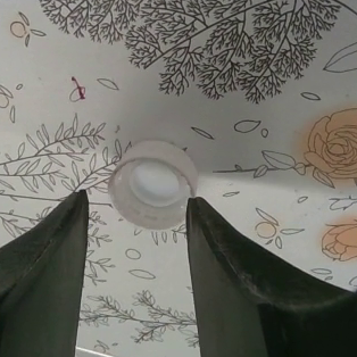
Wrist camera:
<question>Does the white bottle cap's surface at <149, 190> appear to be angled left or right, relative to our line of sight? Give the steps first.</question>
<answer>Normal (right, down, forward): [-0.16, 0.53, -0.84]
Result: Left</answer>
